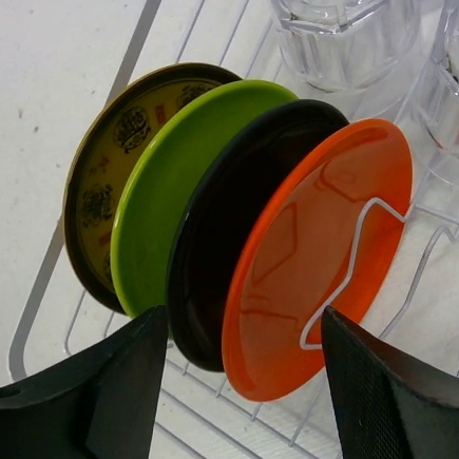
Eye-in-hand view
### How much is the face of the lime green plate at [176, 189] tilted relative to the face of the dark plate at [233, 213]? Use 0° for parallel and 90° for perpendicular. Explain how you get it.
Normal (right, down, forward): [0.67, 0.38, -0.64]
Other normal: [0.64, 0.33, -0.70]
Result: 5 degrees

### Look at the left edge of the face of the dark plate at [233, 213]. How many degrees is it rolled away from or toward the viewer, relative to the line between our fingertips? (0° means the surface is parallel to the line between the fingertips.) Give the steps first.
Normal (right, down, forward): [0.64, 0.33, -0.70]
Line between the fingertips: [1.00, 0.00, -0.04]
Result: 42 degrees toward

